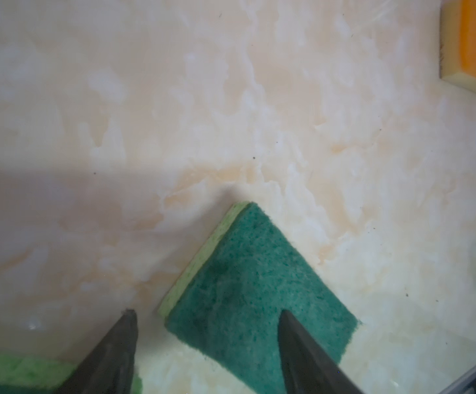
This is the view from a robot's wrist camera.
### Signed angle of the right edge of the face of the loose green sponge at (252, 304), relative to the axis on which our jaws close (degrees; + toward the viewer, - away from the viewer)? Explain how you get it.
Normal (right, down, forward): (0.52, 0.00, -0.85)
Line between the fingertips: (0.99, 0.00, 0.16)
Result: -22

